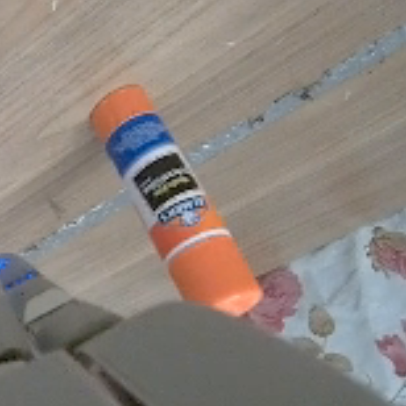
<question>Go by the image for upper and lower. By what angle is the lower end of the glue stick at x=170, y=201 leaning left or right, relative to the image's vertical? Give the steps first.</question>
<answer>Ends: lower x=234, y=316; upper x=109, y=93
Result: right by 29 degrees</answer>
